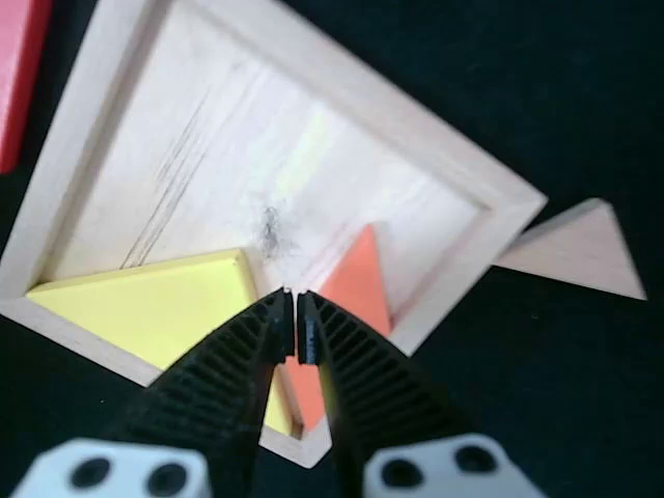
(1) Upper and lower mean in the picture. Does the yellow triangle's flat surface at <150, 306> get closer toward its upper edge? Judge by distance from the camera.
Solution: Yes
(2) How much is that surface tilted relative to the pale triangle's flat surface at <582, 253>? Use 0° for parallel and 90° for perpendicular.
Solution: 4°
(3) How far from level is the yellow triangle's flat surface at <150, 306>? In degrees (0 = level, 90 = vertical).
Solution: 2°
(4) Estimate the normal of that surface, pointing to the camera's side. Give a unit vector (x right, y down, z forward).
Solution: x=-0.01, y=0.36, z=-0.93
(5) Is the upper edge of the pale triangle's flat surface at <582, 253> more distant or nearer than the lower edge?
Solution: Nearer
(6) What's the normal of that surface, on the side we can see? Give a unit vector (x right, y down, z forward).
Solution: x=0.01, y=0.41, z=-0.91
